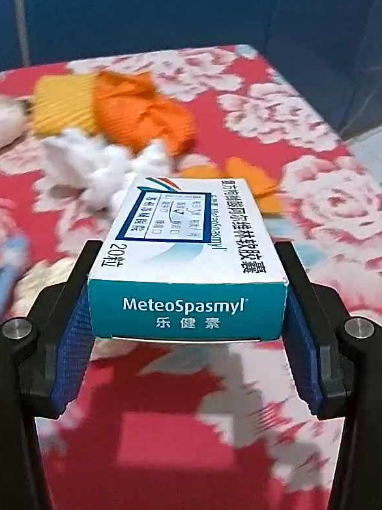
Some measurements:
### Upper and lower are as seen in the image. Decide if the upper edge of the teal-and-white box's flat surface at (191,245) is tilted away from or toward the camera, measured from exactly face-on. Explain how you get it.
Normal (right, down, forward): x=0.01, y=-0.89, z=-0.46
Result: away

